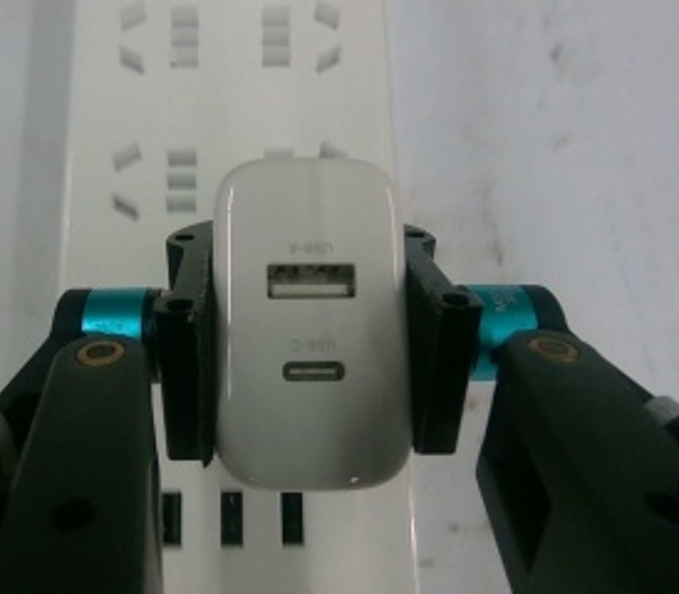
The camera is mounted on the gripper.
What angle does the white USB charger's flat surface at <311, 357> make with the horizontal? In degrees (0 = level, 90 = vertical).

6 deg

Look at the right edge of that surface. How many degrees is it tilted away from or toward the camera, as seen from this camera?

6 deg away from the camera

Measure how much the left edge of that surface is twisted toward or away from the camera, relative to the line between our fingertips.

1 deg away from the camera

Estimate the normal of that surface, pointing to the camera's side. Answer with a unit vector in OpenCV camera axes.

(0.15, -0.10, -0.98)

